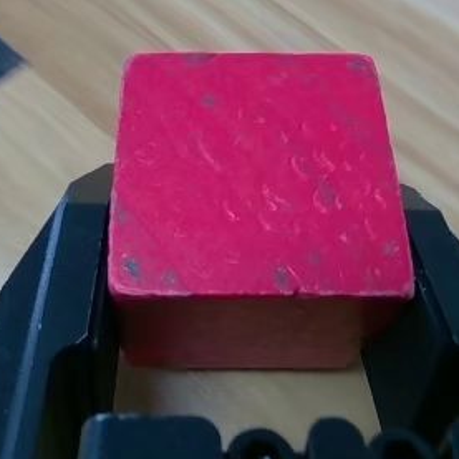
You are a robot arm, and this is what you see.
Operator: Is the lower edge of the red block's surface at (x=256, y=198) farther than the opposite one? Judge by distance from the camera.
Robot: No
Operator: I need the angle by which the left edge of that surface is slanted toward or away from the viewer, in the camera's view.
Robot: 8° toward
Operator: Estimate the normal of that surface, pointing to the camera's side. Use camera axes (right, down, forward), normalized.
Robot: x=0.09, y=-0.42, z=-0.91
